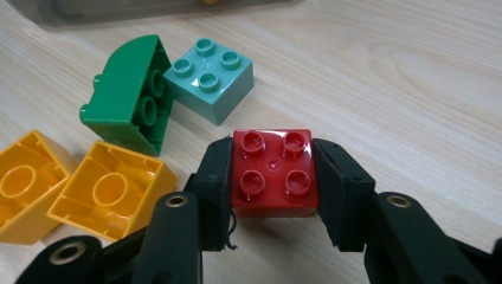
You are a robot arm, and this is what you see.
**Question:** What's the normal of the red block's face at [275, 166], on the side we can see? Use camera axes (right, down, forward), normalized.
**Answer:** [0.02, -0.49, -0.87]

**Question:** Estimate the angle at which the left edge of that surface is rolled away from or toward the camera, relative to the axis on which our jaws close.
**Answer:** Toward the camera by 1 degree.

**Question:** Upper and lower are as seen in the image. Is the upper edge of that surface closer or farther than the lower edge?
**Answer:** Farther.

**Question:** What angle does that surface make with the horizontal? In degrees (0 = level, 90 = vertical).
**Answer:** 4 degrees.

